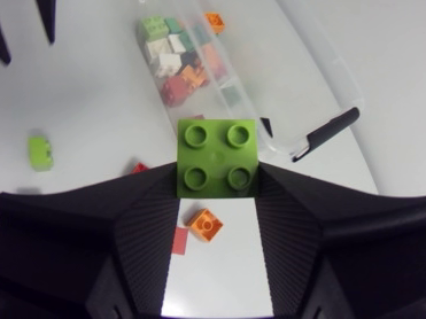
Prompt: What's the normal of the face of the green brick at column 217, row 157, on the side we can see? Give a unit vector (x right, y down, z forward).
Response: x=-0.03, y=-0.01, z=-1.00

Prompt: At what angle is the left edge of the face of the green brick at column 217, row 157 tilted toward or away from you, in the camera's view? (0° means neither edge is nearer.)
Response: 1 deg away

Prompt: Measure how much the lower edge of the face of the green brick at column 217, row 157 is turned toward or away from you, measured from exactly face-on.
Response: 1 deg toward

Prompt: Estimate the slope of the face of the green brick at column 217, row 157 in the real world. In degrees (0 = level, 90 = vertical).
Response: 32 deg

